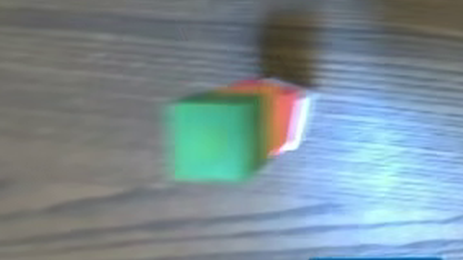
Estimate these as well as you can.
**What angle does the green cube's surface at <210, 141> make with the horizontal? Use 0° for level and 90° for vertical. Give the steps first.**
Normal (right, down, forward): (-0.30, 0.14, -0.94)
Up: (-0.33, 0.19, -0.92)
Result: 4°

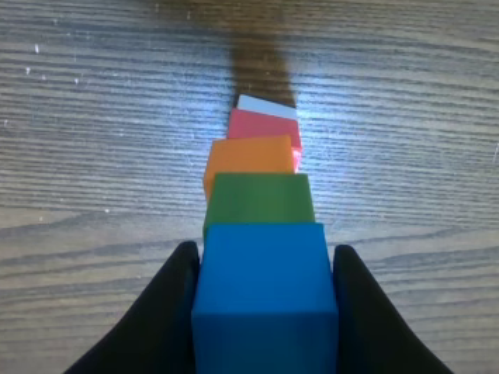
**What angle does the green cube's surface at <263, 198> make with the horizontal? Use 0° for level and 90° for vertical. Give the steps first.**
Normal (right, down, forward): (-0.03, -0.80, -0.60)
Up: (-0.03, 0.49, -0.87)
Result: 83°

